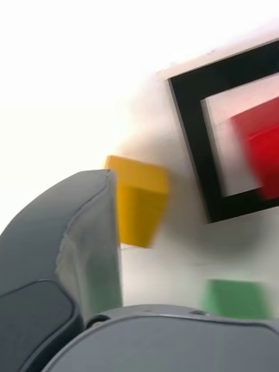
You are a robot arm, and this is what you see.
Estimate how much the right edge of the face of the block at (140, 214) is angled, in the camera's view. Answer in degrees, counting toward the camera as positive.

-1

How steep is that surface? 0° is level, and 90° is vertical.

2°

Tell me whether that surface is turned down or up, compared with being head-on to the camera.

down

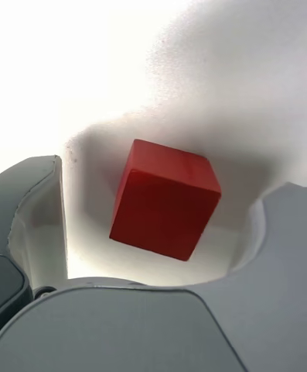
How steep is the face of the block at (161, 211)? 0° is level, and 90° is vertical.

3°

